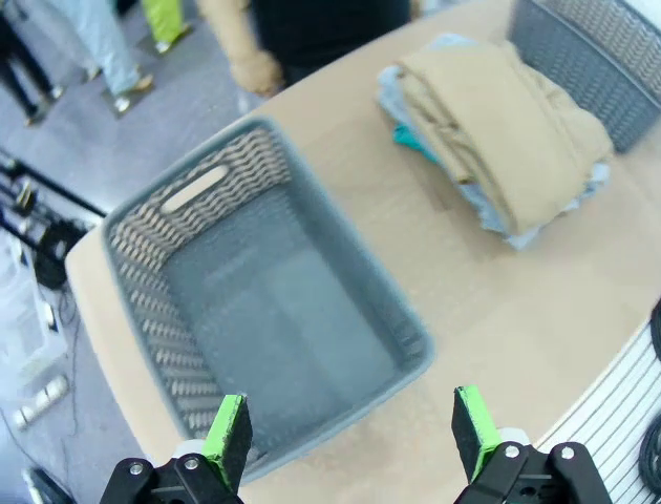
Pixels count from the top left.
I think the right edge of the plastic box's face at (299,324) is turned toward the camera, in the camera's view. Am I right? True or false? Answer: true
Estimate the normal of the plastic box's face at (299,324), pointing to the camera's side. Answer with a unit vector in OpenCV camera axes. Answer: x=-0.12, y=-0.31, z=-0.94
